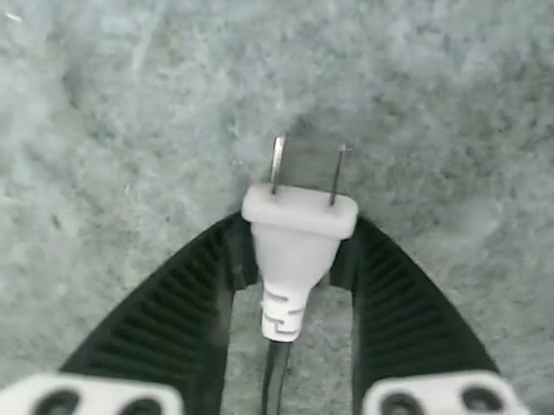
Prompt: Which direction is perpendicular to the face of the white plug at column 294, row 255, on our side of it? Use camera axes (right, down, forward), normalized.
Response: (-0.08, 0.57, -0.82)

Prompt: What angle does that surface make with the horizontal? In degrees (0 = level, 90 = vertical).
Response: 4 degrees

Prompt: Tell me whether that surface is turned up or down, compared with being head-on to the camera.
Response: down

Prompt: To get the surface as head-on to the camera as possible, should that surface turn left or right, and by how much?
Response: turn it right by 4 degrees

